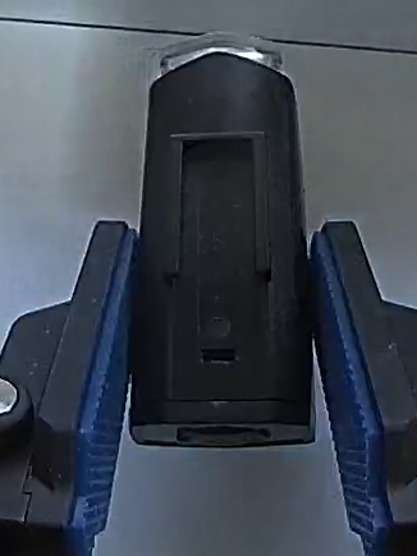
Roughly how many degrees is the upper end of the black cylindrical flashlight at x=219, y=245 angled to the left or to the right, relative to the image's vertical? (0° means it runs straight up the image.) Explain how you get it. Ends: upper x=221, y=41; lower x=217, y=448
Result: To the right by 1 degree
